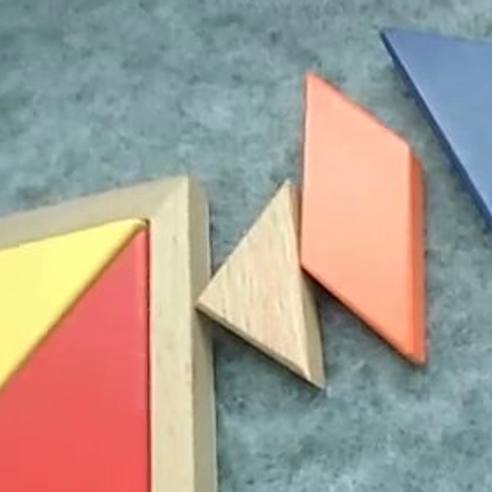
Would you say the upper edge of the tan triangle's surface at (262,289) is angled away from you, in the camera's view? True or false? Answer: true
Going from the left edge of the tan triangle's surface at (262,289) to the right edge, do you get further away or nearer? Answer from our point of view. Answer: nearer
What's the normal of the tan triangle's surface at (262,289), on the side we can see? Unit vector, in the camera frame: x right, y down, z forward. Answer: x=-0.47, y=-0.44, z=-0.77
